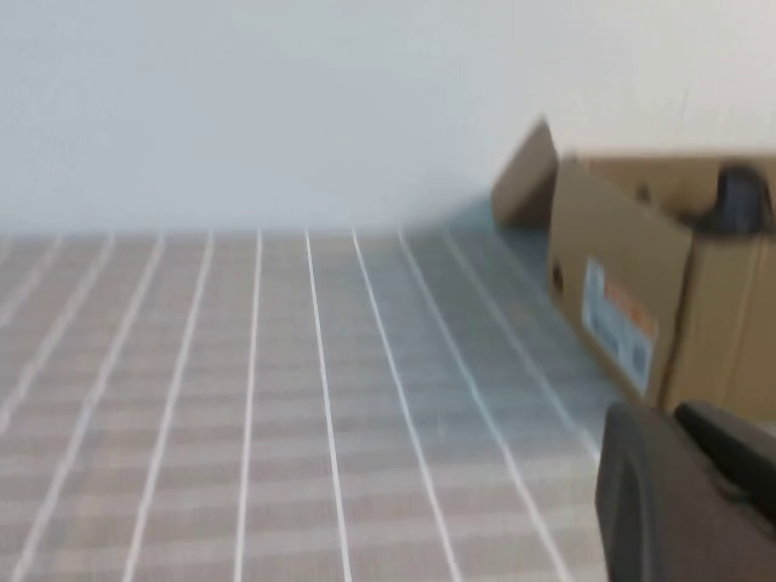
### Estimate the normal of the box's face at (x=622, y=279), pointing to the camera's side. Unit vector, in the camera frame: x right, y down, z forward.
(-0.99, 0.03, -0.12)

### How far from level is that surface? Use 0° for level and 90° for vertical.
89°

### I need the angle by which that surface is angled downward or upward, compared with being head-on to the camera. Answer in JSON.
{"direction": "down", "degrees": 3}

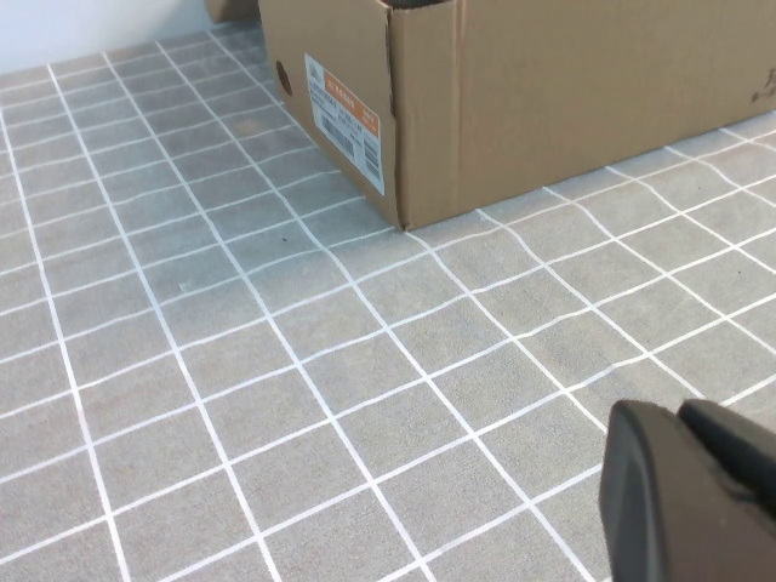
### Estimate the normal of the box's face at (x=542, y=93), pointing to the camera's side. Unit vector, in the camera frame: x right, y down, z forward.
(0.44, 0.58, -0.68)

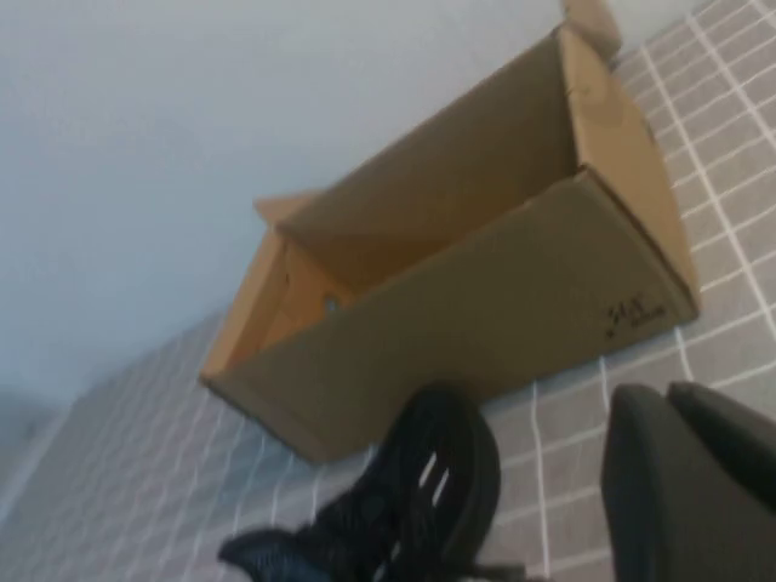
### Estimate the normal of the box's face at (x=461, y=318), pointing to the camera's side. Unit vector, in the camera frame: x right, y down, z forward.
(-0.11, 0.67, -0.73)

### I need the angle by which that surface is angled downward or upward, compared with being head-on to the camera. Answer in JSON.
{"direction": "down", "degrees": 44}

